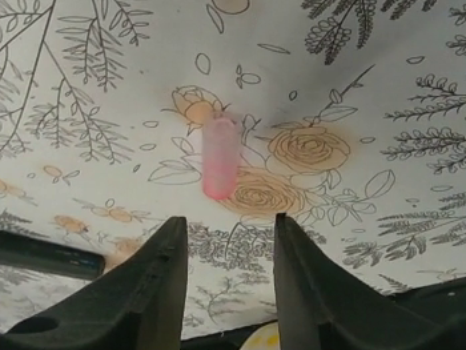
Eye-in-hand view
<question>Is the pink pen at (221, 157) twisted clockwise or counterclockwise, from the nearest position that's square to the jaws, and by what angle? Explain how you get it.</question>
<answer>Ends: lower (219, 199); upper (223, 116)
Axis, upper to lower (right, down, forward): [-0.05, 0.53, 0.85]
Fingers: [0.01, -0.78, 0.63]
Result: 3 degrees clockwise.</answer>
